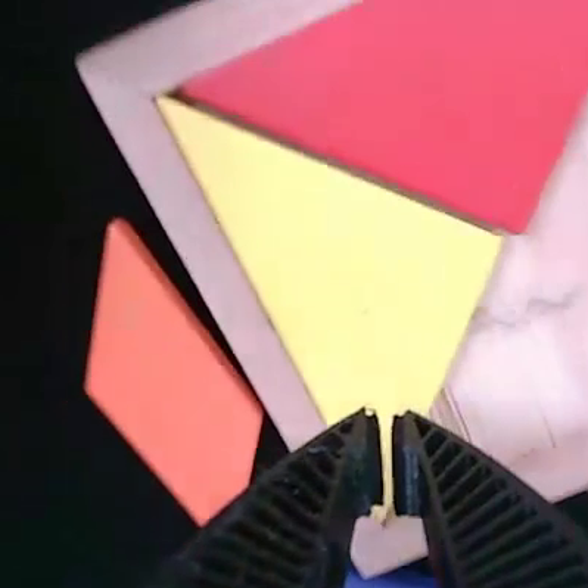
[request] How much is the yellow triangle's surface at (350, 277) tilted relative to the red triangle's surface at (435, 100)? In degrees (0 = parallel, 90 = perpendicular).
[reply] 1 deg
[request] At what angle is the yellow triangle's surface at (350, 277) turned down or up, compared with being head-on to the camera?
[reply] down by 12 deg
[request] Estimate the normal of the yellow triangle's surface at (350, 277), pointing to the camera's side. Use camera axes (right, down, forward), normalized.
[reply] (-0.12, 0.24, -0.96)
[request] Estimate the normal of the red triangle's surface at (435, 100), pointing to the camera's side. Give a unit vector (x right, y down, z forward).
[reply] (-0.10, 0.22, -0.97)
